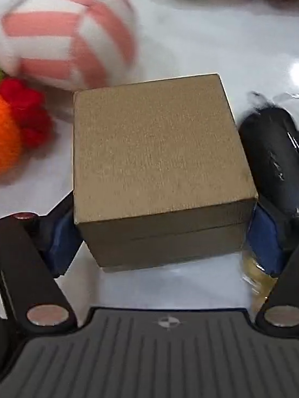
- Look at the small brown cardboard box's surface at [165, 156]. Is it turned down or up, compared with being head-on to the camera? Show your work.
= Normal (right, down, forward): (-0.08, -0.45, -0.89)
Result: Up
